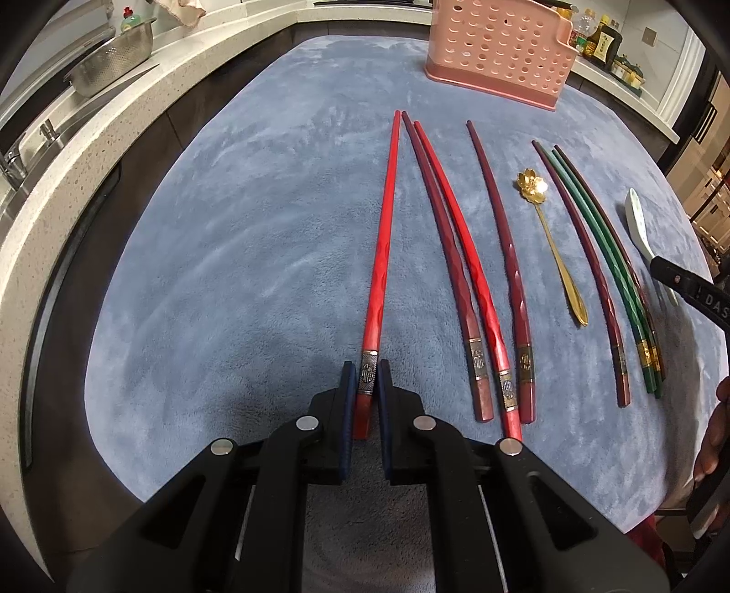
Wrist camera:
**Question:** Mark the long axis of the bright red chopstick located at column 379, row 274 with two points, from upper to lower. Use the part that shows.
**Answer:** column 397, row 110 and column 359, row 439

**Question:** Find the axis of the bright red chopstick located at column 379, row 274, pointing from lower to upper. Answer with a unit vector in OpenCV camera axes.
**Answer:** x=0.13, y=-0.91, z=0.40

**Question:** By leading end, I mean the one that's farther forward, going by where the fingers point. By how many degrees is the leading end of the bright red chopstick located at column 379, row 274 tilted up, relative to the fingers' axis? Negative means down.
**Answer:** 51

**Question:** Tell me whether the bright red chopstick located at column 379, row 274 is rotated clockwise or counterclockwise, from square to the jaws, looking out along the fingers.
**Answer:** clockwise

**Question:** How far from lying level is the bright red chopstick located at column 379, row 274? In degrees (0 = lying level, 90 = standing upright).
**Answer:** 0 deg

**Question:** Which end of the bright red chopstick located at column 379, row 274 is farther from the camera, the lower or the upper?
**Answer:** upper

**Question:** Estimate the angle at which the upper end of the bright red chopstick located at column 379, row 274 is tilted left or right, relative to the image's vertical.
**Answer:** 7 deg right

